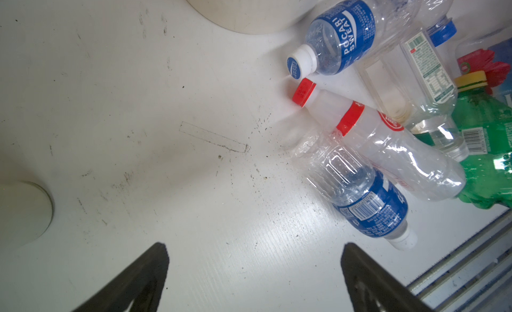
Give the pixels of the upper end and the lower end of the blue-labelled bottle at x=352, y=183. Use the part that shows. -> x=307, y=136 and x=413, y=246
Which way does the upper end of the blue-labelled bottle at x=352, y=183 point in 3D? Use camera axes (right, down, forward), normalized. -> [-0.72, -0.69, -0.05]
